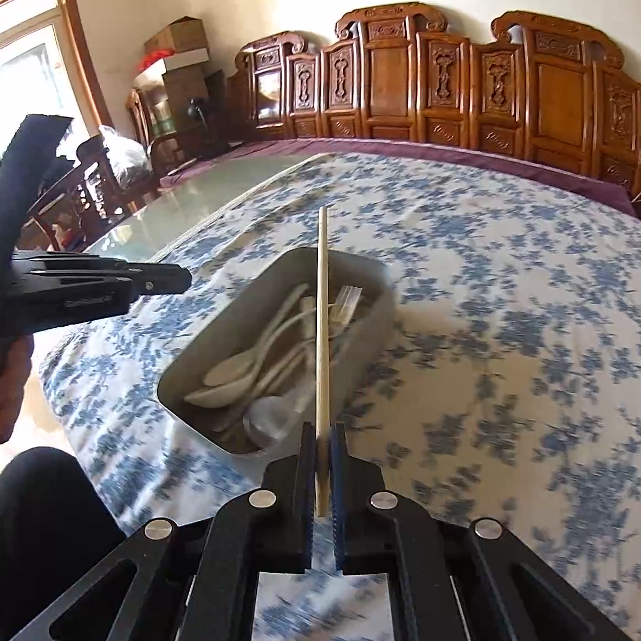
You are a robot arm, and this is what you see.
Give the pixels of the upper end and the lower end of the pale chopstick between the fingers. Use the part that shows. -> x=323, y=206 and x=322, y=517
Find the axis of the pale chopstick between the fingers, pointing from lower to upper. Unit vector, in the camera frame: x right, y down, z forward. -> [0.01, -0.77, 0.64]
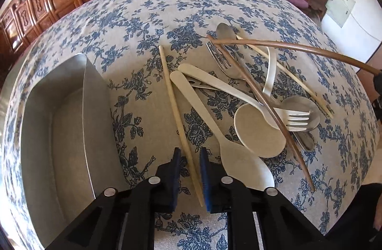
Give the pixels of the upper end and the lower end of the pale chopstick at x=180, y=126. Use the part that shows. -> x=159, y=45 and x=203, y=206
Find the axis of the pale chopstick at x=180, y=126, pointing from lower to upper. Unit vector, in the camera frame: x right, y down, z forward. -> [-0.27, -0.91, 0.31]
